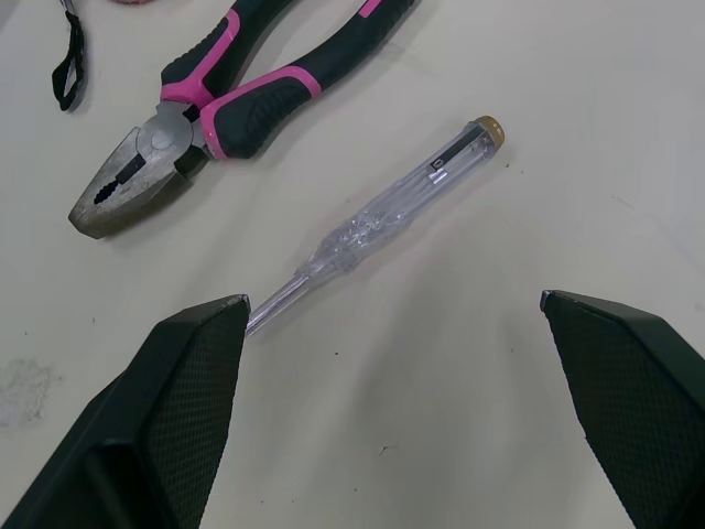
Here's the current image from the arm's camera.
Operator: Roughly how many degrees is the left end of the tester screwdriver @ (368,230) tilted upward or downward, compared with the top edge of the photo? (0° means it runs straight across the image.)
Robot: down by 38°
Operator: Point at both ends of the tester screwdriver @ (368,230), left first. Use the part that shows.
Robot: (243,329) and (500,125)
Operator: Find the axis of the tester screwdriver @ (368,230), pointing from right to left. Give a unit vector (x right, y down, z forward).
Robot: (-0.78, 0.62, 0.02)
